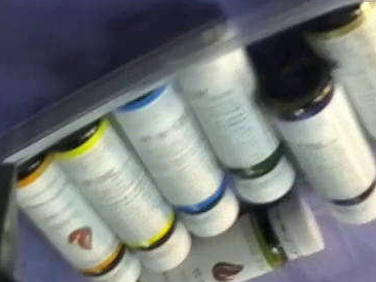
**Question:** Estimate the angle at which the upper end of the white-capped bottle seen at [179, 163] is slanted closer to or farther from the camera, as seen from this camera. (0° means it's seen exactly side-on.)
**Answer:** 46° closer

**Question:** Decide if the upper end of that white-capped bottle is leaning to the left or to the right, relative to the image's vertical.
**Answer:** left

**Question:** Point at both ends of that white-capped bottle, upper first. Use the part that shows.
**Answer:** [139, 96] and [221, 232]

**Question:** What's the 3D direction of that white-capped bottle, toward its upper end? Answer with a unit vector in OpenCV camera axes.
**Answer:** x=-0.35, y=-0.62, z=-0.70

